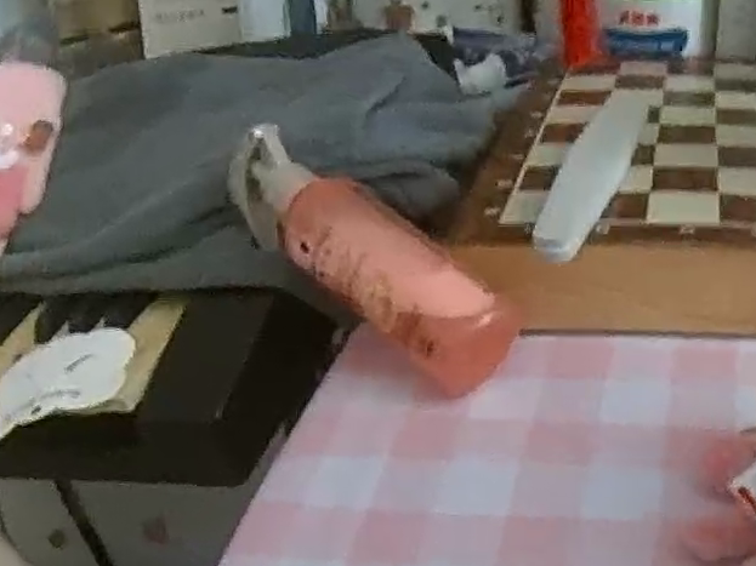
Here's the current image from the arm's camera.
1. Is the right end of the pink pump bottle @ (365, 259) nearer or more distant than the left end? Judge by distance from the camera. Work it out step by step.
Ends: right (501, 364); left (231, 154)
Axis, left to right (right, down, forward): (0.66, 0.51, -0.55)
Result: nearer
